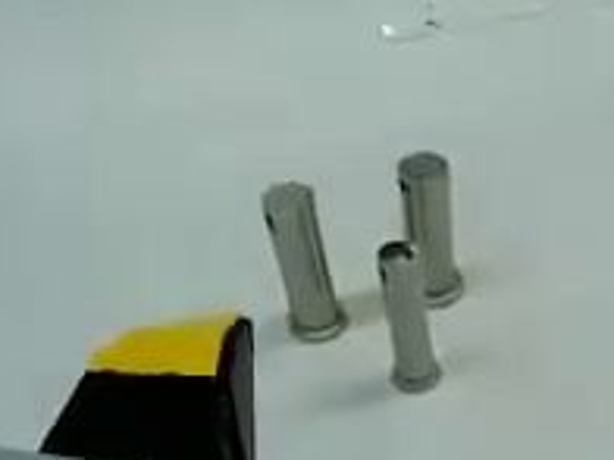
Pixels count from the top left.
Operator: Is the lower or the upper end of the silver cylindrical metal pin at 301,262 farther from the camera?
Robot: lower
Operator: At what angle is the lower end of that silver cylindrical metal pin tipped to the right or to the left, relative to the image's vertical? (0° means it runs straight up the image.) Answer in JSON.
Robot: {"direction": "right", "degrees": 14}
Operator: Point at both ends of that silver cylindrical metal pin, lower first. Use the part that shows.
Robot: 322,338 and 283,184
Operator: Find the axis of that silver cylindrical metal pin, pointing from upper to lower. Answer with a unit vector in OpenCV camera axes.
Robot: (0.16, 0.78, 0.60)
